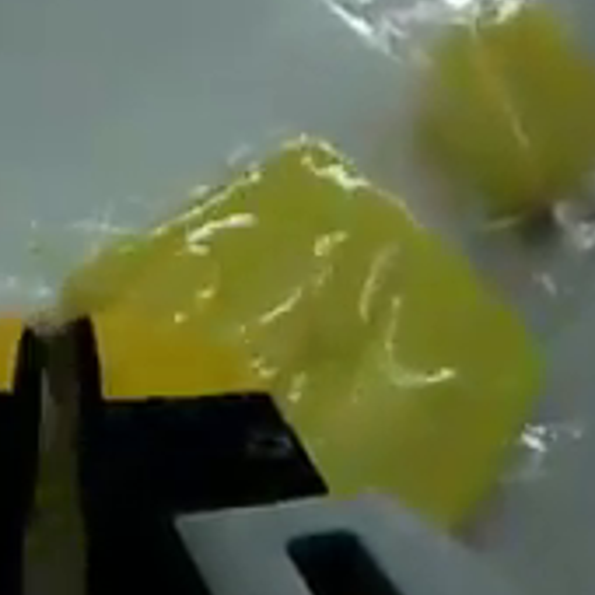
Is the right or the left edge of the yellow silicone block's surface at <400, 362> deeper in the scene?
The right edge.

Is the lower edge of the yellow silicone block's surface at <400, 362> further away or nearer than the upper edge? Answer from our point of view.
Nearer.

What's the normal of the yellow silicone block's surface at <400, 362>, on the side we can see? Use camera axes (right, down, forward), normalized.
(0.54, -0.31, -0.78)

